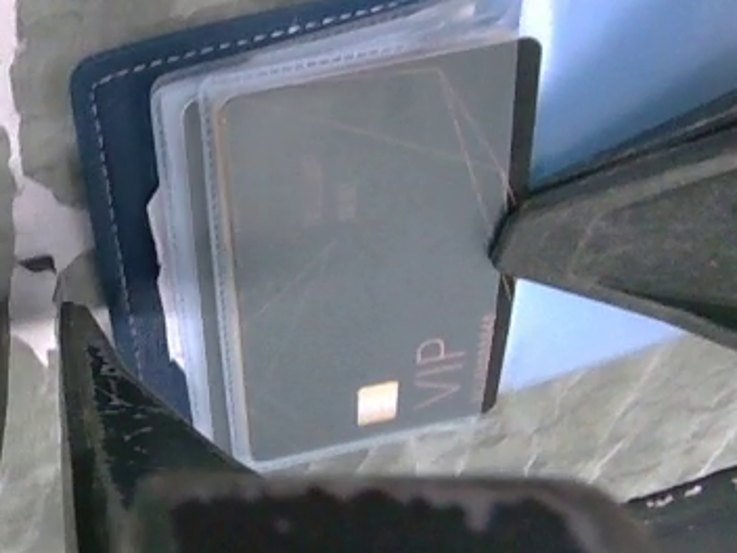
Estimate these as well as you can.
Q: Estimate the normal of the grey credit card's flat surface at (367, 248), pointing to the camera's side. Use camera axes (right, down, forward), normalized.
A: (0.44, 0.51, -0.74)
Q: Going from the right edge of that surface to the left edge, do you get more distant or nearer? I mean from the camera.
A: Nearer
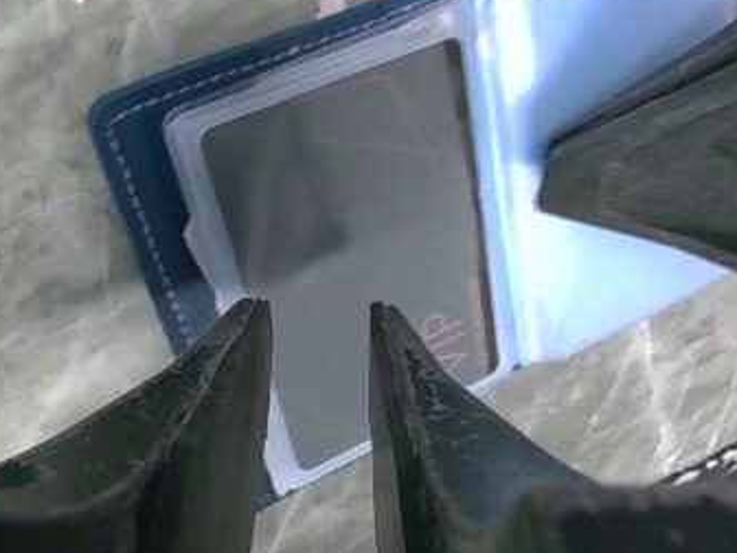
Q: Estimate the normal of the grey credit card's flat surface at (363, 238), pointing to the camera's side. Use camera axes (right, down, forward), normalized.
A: (0.44, 0.41, -0.80)
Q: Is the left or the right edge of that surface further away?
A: Right
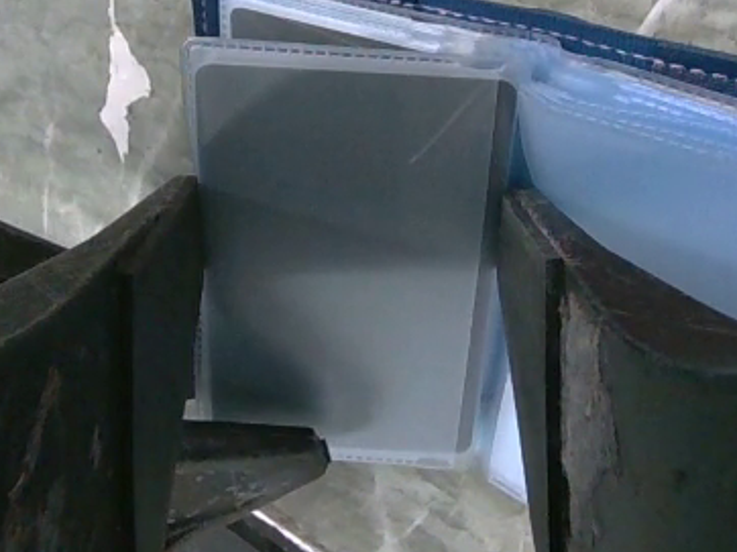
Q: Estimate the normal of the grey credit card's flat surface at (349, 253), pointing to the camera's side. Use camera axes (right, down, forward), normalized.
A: (-0.07, 0.58, -0.81)
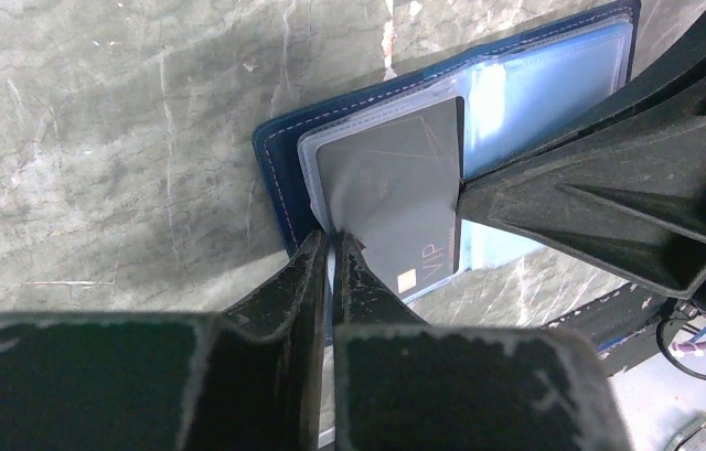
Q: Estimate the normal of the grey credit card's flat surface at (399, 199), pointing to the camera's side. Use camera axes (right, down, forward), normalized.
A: (0.43, 0.51, -0.74)
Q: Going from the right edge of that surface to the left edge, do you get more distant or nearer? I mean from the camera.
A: Nearer
